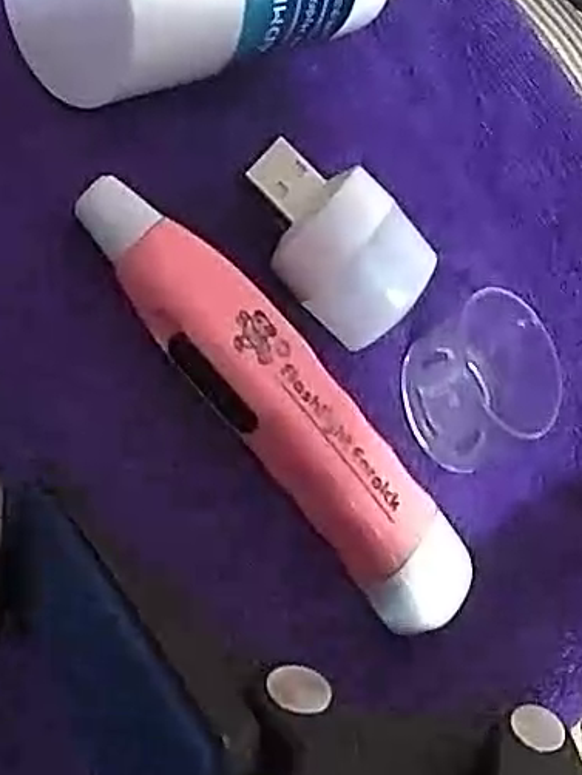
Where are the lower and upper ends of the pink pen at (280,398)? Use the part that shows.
(451,619) and (89,188)
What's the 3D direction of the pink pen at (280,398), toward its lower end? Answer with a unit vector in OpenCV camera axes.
(0.67, 0.73, 0.14)
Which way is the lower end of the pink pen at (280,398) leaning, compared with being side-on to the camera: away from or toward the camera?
Away.
